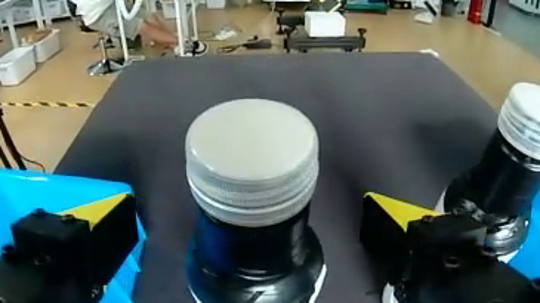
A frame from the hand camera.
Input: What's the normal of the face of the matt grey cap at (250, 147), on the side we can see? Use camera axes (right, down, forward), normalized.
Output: x=0.03, y=-0.69, z=-0.72
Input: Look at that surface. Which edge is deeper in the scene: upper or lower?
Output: the upper edge
